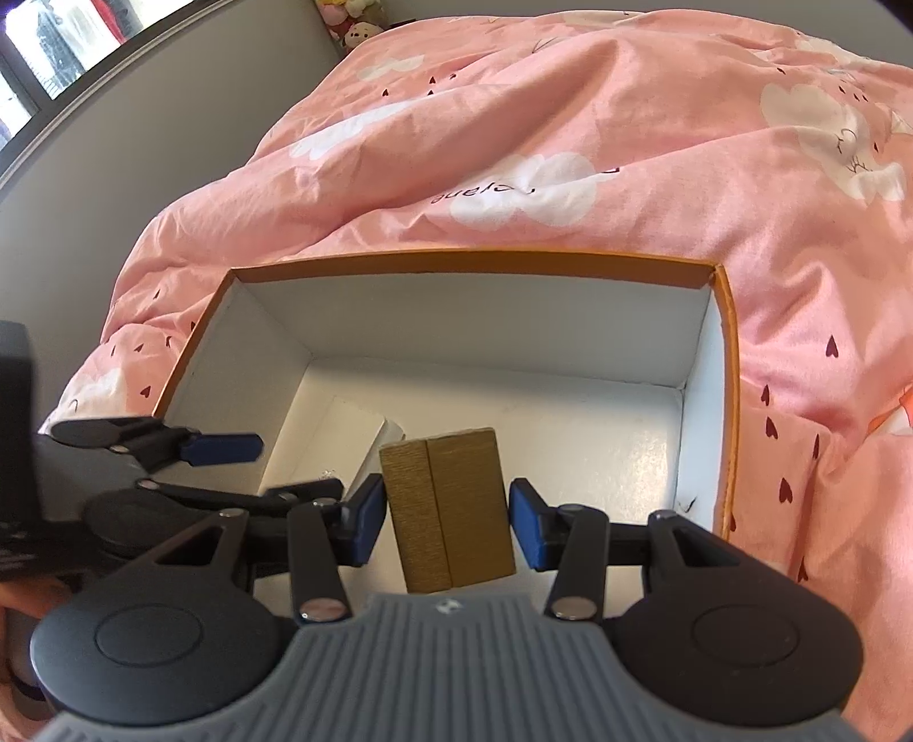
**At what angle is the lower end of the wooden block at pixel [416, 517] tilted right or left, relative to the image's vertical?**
11° right.

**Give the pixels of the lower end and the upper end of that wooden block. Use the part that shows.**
[431, 592] and [403, 441]

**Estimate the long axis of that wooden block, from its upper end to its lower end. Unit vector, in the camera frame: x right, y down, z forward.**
(0.18, 0.96, -0.20)

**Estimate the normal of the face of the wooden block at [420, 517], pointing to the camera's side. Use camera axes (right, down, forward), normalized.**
(0.10, -0.22, -0.97)

